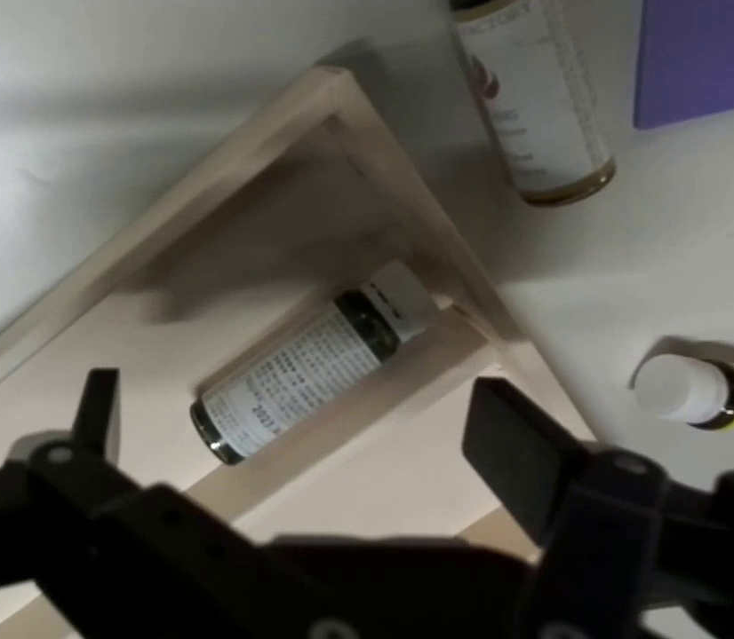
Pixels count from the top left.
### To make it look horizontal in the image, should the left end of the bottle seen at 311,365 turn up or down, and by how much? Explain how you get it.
Ends: left 206,444; right 422,282
Result: Turn it up by 37 deg

